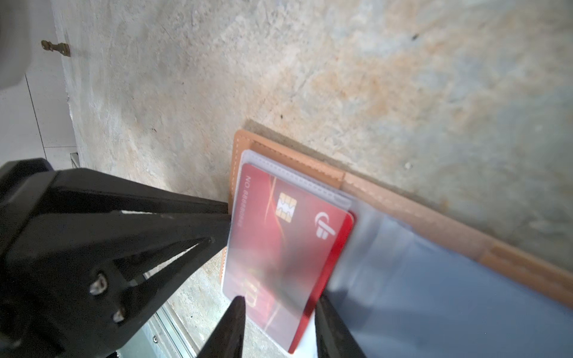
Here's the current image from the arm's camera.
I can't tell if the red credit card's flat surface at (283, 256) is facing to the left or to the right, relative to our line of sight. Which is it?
left
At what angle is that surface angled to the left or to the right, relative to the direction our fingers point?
left by 35°
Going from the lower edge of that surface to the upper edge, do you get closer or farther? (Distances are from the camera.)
closer
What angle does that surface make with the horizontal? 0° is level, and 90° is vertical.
5°
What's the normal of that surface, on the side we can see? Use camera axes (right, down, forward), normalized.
x=-0.51, y=0.15, z=-0.84
